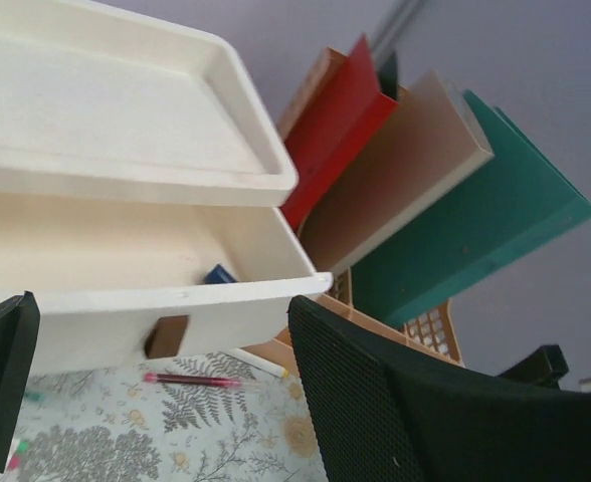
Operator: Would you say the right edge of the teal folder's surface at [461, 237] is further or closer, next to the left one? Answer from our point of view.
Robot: Closer.
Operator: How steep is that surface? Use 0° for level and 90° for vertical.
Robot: 82°.
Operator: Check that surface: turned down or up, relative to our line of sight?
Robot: Up.
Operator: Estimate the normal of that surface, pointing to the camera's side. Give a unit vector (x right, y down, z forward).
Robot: x=-0.75, y=-0.39, z=-0.53
